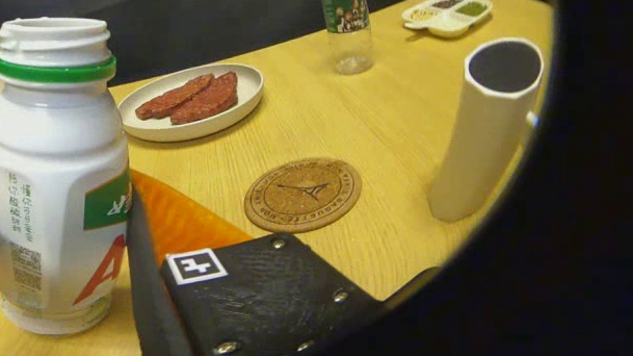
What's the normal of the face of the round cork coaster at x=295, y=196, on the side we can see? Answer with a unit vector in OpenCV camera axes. x=-0.07, y=-0.78, z=-0.63
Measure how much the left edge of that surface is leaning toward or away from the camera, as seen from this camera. away from the camera by 7°
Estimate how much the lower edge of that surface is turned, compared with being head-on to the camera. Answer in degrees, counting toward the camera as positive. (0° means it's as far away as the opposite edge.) 48
